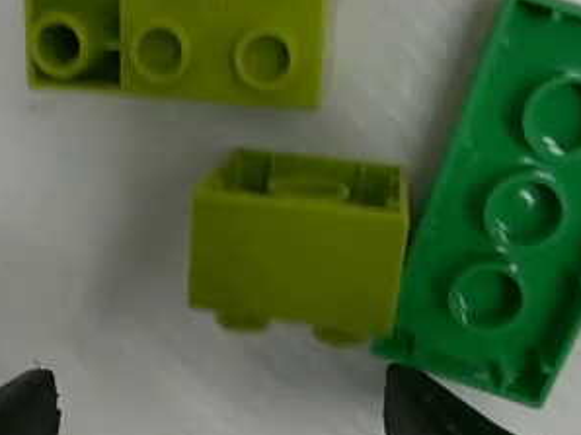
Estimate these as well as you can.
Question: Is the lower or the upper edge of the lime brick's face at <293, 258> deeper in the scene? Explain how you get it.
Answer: Normal (right, down, forward): x=-0.14, y=0.29, z=-0.95
Result: the lower edge

